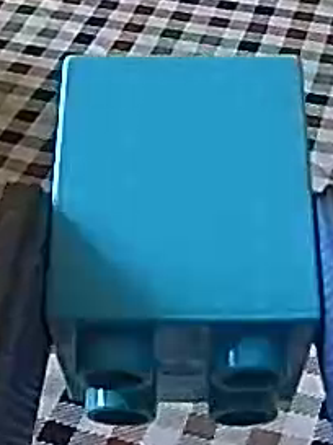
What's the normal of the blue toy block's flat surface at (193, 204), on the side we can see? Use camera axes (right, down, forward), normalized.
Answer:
[-0.04, -0.46, -0.89]
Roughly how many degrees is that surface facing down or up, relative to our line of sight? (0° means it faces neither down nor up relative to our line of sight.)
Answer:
29° up
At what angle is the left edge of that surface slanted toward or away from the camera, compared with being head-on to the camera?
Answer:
1° away from the camera
